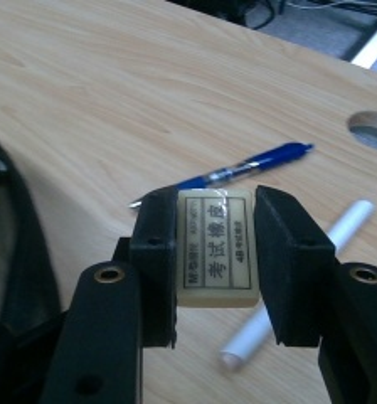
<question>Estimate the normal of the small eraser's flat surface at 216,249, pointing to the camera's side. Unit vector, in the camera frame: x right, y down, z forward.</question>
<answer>(0.03, -0.53, -0.84)</answer>
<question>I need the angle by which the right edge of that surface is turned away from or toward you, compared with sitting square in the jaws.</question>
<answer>0°</answer>
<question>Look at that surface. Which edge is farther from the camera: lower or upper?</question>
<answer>the upper edge</answer>
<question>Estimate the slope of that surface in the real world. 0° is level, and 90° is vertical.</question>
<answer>6°</answer>
